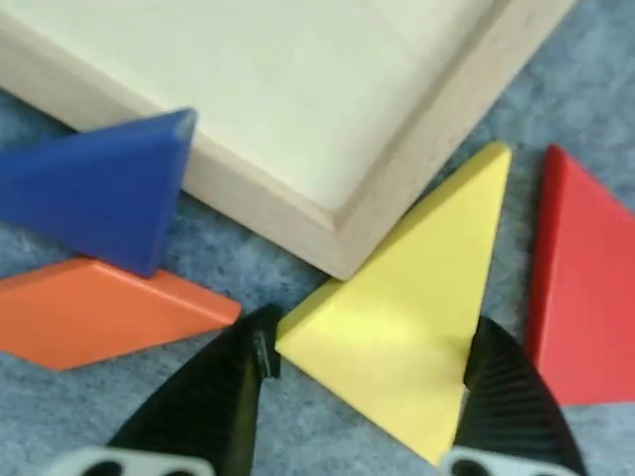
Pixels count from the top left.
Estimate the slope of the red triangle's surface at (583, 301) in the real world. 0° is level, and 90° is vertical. 3 degrees
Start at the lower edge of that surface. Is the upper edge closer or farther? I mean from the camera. closer
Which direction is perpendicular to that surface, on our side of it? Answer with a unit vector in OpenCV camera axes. [-0.02, 0.47, -0.88]
